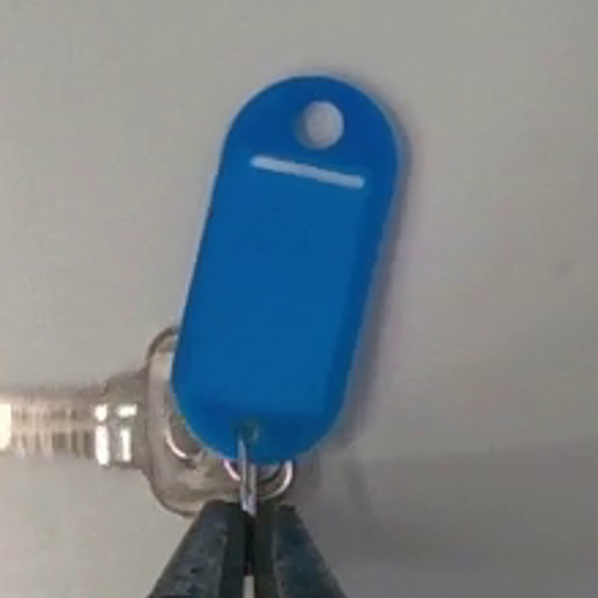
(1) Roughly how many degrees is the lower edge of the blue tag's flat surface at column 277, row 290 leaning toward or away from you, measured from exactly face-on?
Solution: Toward by 3 degrees.
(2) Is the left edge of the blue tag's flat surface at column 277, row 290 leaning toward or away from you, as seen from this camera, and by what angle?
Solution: Away by 5 degrees.
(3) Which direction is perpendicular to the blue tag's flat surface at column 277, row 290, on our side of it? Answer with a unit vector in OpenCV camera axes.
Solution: (-0.06, -0.04, -1.00)
